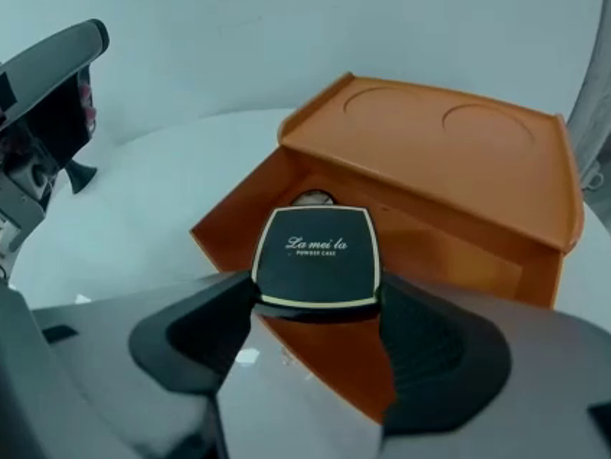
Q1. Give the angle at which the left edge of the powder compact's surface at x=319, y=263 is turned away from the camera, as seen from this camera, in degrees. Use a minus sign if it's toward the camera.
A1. 7

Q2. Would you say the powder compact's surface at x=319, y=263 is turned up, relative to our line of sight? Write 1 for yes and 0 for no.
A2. 1

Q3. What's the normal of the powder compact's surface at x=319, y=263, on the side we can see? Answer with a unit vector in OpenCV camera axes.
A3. x=-0.15, y=-0.59, z=-0.79

